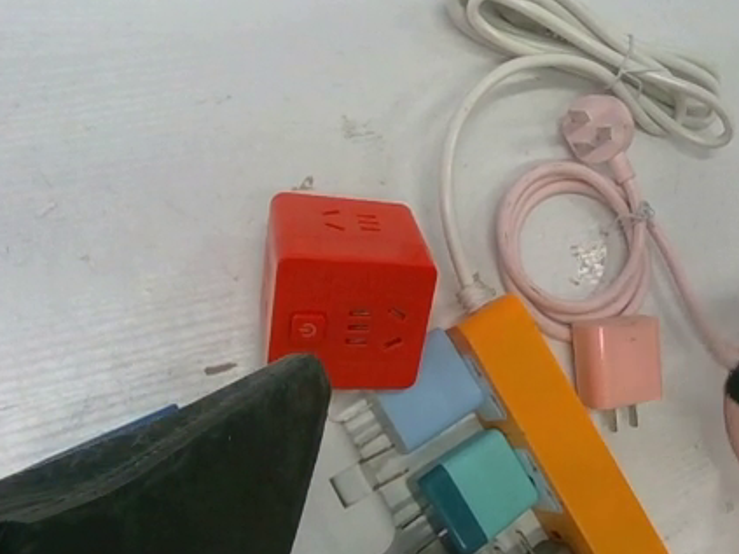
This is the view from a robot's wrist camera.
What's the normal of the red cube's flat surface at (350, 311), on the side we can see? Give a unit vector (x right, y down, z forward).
x=0.15, y=0.46, z=-0.88
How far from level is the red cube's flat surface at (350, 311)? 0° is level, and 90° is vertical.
39 degrees.
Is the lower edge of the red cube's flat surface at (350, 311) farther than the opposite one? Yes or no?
Yes.
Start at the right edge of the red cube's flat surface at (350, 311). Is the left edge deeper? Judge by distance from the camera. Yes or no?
No.
